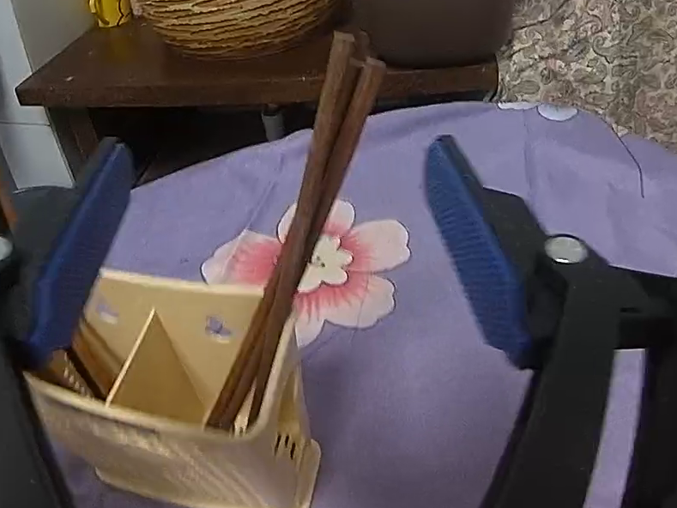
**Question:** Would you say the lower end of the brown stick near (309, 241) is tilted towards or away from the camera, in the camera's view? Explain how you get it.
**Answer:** Ends: lower (237, 417); upper (372, 58)
Axis, upper to lower (right, down, forward): [-0.32, 0.86, 0.40]
Result: away from the camera

